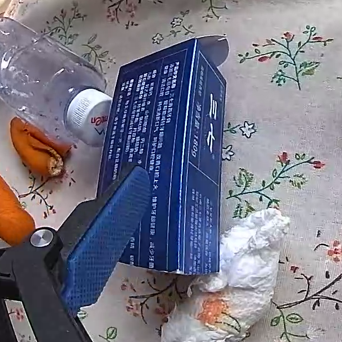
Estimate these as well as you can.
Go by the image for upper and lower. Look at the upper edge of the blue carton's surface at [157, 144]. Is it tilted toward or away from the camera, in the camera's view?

away

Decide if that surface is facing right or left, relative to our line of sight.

left

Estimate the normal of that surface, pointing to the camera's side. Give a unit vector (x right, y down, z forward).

[-0.62, -0.32, -0.72]

